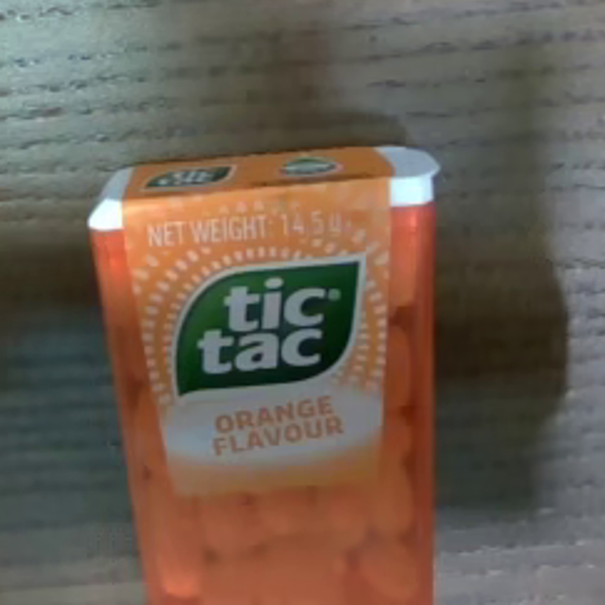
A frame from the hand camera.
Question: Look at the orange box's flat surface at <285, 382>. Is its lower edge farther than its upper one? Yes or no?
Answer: Yes

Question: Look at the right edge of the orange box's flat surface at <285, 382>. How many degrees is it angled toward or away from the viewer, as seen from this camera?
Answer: Away from the viewer by 5°

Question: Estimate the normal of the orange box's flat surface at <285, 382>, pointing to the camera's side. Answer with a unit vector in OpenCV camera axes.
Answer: [0.10, 0.41, -0.91]

